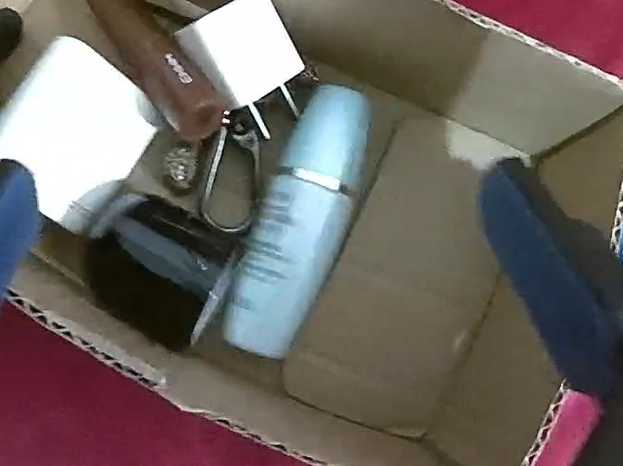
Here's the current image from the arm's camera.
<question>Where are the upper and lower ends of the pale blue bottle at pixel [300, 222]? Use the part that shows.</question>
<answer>[348, 88] and [249, 353]</answer>
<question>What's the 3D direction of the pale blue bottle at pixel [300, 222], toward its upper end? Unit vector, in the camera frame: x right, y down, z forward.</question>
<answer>(0.33, -0.94, 0.08)</answer>
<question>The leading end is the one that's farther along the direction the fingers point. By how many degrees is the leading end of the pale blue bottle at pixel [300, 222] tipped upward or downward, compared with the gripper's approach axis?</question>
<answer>Up by 49 deg</answer>
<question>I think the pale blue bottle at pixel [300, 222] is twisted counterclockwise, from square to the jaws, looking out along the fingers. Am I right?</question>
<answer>No</answer>
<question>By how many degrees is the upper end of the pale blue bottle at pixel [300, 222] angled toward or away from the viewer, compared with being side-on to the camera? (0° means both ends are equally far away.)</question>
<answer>Away by 6 deg</answer>
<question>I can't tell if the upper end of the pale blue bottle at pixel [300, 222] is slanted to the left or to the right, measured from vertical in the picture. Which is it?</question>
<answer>Right</answer>
